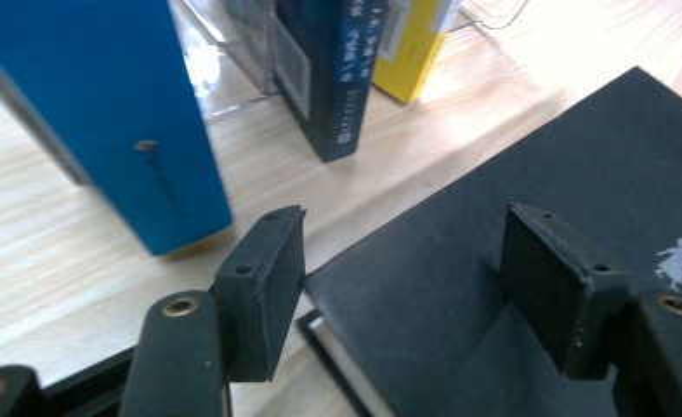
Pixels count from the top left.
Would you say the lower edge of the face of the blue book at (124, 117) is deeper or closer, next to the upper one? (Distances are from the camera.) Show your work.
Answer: Normal (right, down, forward): x=0.53, y=0.73, z=-0.42
Result: Deeper
